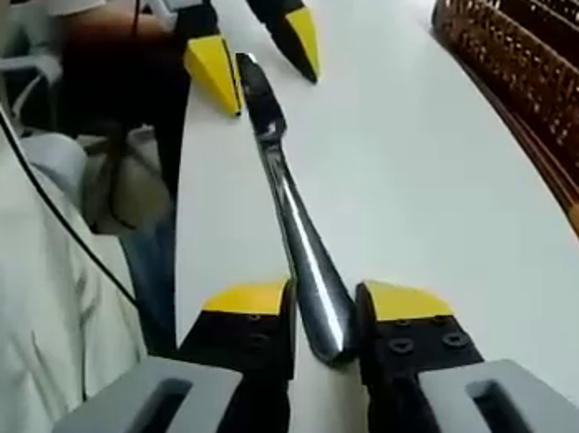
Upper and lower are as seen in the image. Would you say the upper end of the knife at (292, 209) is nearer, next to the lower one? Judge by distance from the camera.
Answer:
No.
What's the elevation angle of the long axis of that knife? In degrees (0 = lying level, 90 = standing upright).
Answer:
2°.
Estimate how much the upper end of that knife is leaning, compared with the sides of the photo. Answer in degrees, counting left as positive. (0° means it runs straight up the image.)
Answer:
18
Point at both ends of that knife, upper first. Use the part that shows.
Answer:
(245, 52) and (345, 362)
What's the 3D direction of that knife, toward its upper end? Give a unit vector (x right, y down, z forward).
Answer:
[-0.23, -0.77, 0.59]
